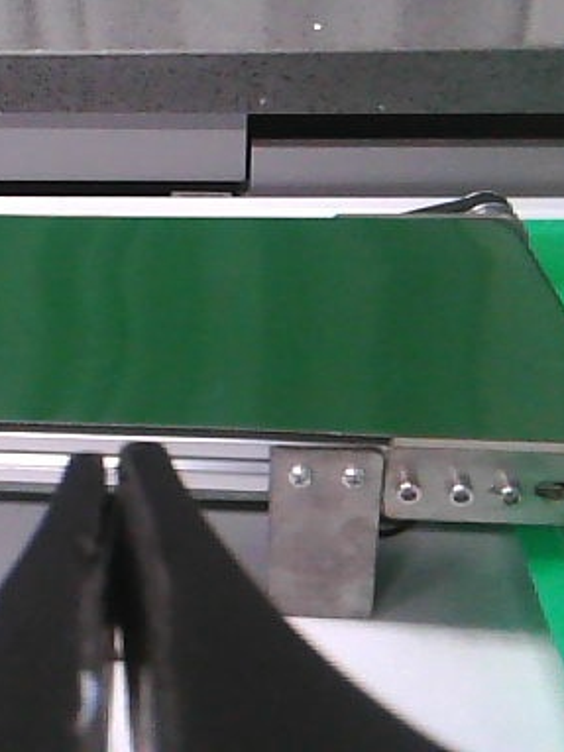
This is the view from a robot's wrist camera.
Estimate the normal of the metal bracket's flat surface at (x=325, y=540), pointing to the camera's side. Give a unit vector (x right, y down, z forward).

(0.04, 0.57, -0.82)

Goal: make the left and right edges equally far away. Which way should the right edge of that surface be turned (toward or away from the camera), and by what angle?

turn it toward the camera by 5°

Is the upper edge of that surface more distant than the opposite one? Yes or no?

no

